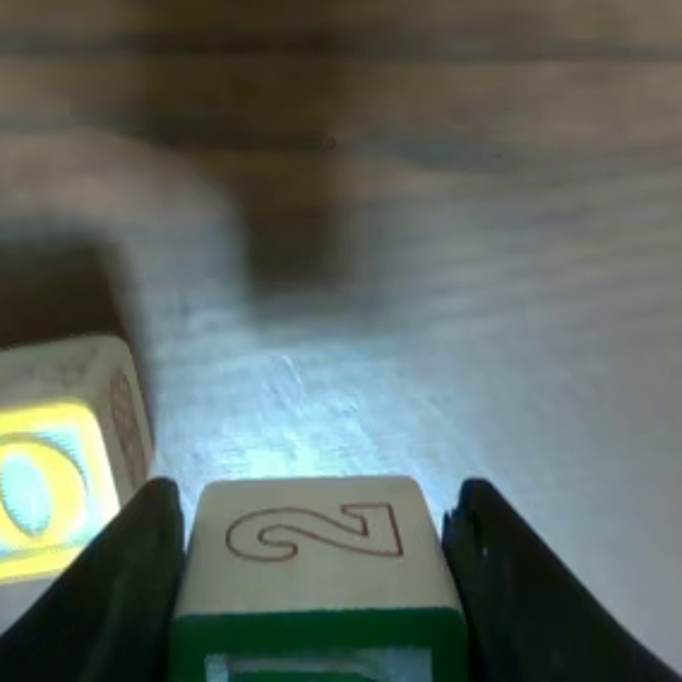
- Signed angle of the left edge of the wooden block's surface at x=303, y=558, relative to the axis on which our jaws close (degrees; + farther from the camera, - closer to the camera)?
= 3
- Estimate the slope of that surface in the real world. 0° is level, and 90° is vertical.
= 85 degrees
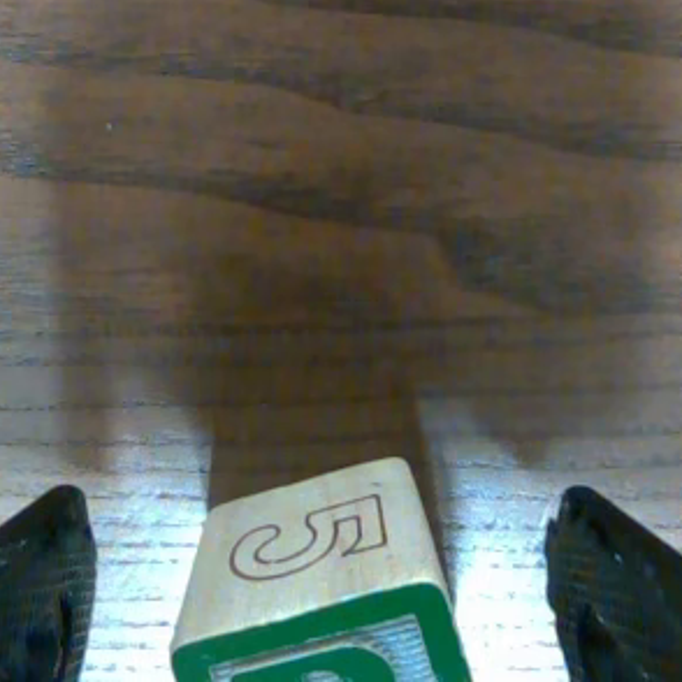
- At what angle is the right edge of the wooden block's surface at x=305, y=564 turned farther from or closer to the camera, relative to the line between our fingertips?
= 17 degrees closer to the camera
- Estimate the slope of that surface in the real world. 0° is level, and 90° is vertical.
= 87 degrees
